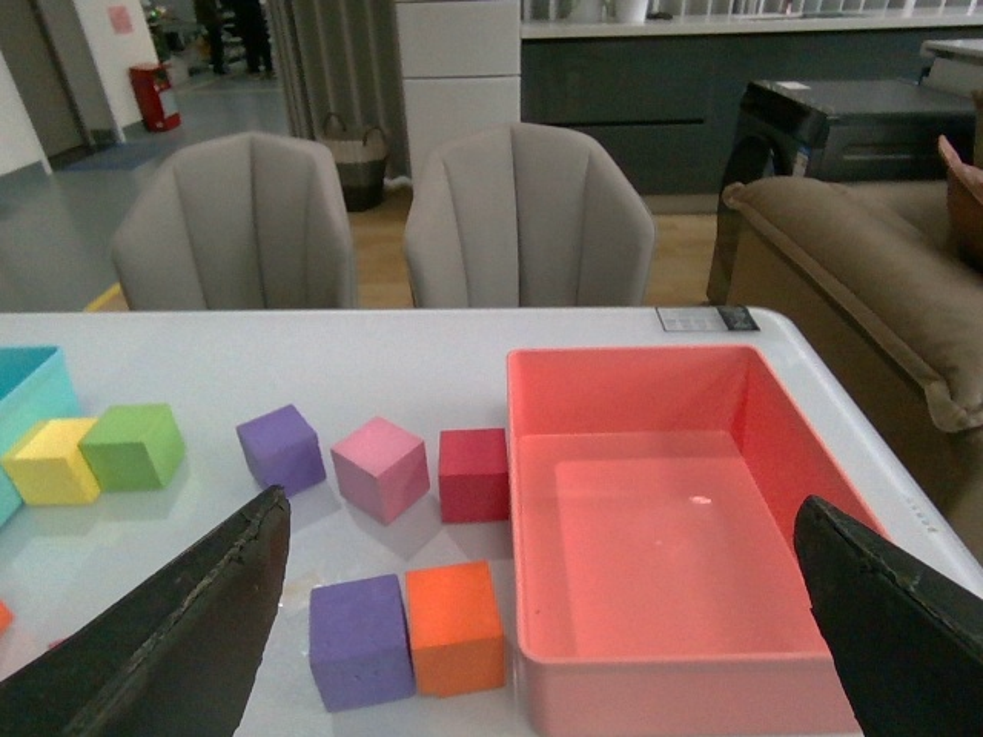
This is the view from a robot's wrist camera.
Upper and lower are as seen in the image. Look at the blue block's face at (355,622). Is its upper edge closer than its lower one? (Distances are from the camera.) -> No.
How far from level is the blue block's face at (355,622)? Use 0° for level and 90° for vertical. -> 3 degrees.
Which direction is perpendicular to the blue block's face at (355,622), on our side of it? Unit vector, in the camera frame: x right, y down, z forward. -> (-0.01, -0.83, -0.56)
